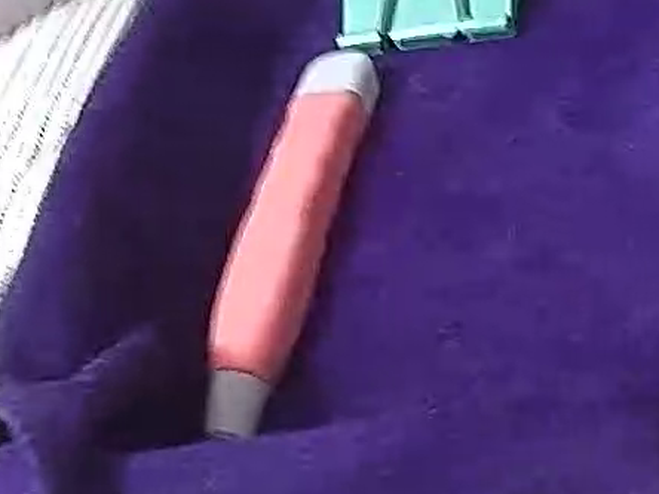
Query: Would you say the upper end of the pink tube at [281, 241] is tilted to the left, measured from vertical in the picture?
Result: no
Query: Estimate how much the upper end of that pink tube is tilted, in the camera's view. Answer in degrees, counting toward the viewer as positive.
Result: -34
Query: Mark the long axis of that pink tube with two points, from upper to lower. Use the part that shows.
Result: [353, 50] and [230, 439]
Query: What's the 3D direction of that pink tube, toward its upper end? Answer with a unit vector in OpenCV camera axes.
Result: [0.22, -0.81, 0.54]
